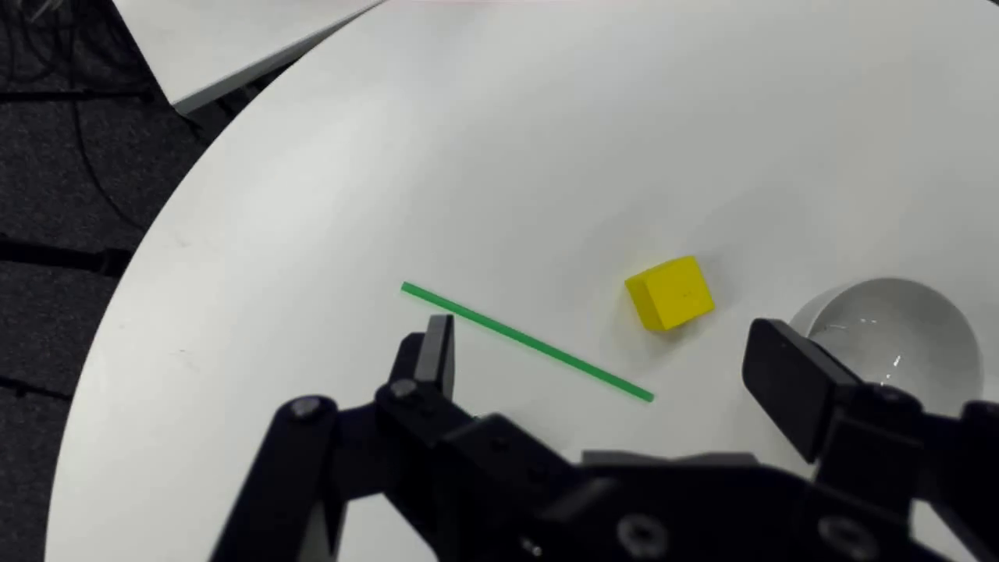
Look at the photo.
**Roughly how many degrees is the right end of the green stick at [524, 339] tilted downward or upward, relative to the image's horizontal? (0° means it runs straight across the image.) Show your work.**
Ends: right [653, 398]; left [402, 284]
Result: 25 degrees down

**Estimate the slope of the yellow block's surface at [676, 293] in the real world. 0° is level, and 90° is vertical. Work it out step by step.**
Normal (right, down, forward): x=0.03, y=-0.07, z=-1.00
Up: x=0.07, y=-0.06, z=-1.00
Result: 3 degrees

